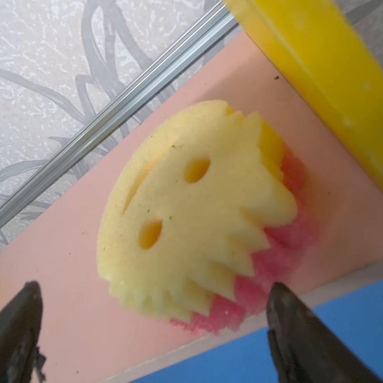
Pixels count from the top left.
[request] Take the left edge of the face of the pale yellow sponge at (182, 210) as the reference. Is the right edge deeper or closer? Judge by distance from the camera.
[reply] Closer.
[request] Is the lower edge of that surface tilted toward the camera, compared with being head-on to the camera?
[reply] Yes.
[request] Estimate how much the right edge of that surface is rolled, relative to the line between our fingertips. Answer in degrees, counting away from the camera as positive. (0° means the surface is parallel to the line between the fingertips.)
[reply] -44
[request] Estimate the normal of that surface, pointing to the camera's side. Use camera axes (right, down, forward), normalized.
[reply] (-0.61, -0.44, -0.66)
